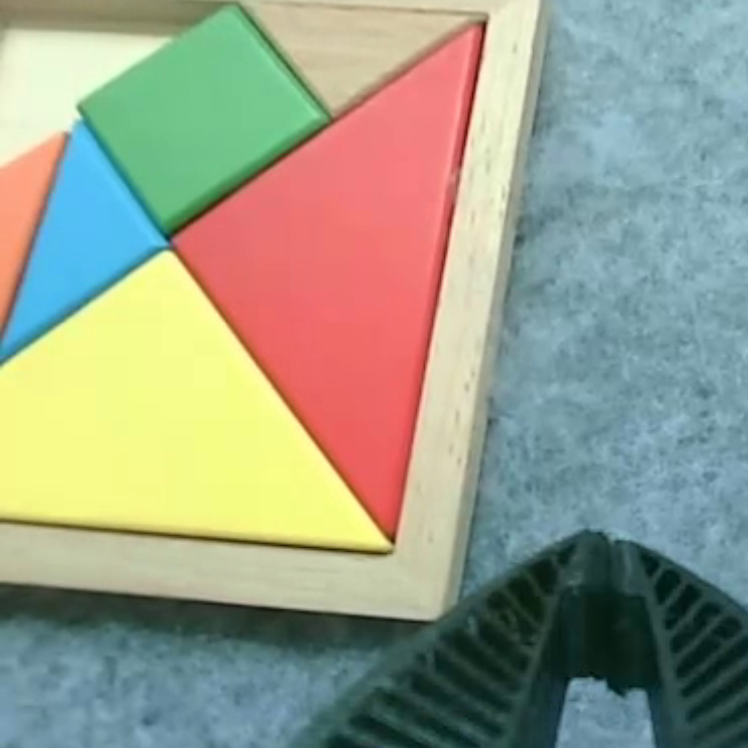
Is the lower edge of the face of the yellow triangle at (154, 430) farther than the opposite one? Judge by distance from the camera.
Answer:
No.
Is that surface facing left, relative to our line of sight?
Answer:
Yes.
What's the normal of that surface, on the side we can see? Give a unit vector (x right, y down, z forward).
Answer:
(-0.32, -0.28, -0.90)
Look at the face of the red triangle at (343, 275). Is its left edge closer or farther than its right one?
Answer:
Farther.
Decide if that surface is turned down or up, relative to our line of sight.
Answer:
Up.
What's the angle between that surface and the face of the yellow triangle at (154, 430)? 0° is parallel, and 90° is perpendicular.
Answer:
1 degree.
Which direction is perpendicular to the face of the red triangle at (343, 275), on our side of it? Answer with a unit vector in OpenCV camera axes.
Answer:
(-0.31, -0.30, -0.90)
